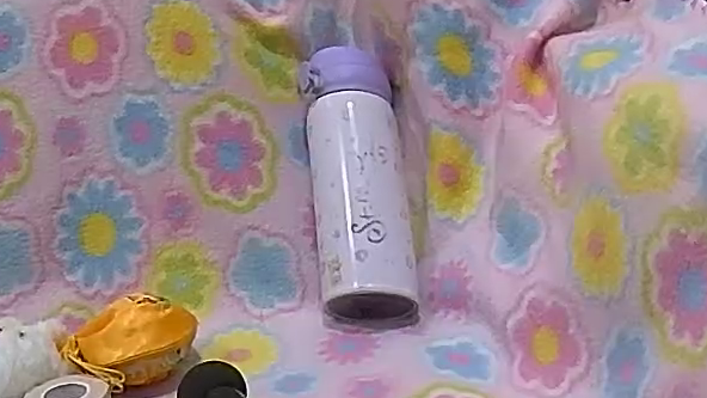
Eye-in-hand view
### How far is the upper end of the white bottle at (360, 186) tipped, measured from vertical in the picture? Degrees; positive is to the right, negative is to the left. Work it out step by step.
Ends: upper (343, 46); lower (370, 327)
Result: -6

